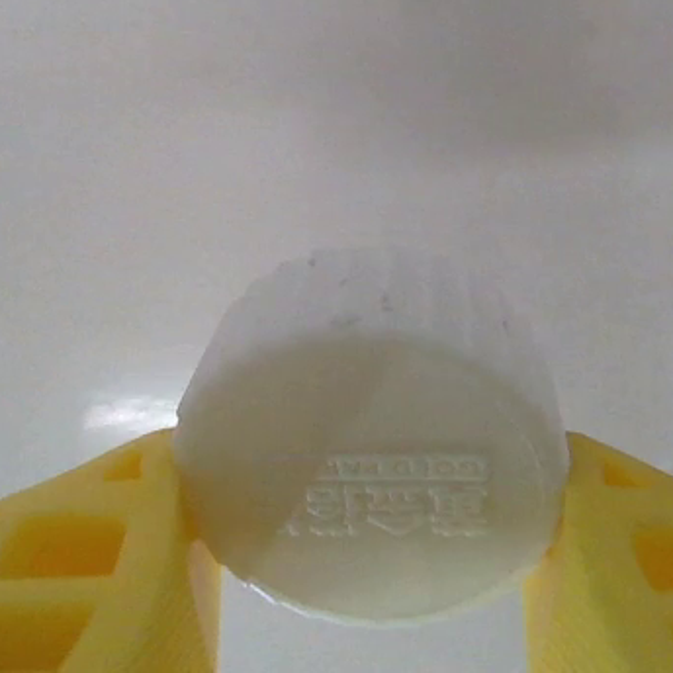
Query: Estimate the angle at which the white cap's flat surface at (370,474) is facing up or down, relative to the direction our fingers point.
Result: up by 8 degrees
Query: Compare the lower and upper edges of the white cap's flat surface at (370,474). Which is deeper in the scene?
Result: the lower edge
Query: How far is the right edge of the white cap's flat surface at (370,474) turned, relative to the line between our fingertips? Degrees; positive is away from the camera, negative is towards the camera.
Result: -2
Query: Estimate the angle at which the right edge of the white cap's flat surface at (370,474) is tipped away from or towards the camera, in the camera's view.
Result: towards the camera by 3 degrees
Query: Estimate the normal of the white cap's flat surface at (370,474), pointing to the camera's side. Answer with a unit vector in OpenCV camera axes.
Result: x=-0.09, y=0.48, z=-0.87
